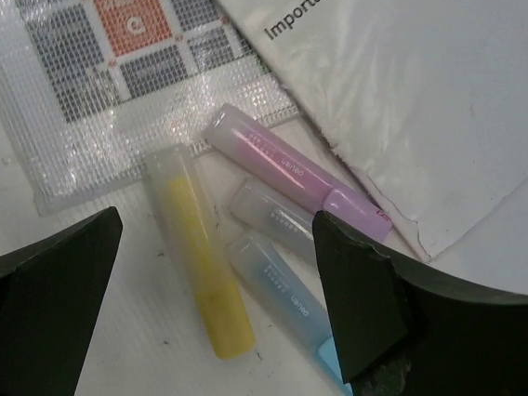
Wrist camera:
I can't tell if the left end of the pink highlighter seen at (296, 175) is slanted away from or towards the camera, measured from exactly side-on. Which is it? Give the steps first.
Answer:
Ends: left (212, 119); right (387, 235)
Axis, right to left (right, down, forward): (-0.83, -0.54, -0.17)
Result: towards
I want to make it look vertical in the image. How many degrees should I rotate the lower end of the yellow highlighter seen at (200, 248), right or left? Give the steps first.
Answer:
Ends: lower (239, 355); upper (164, 149)
Result: turn it left by 20 degrees
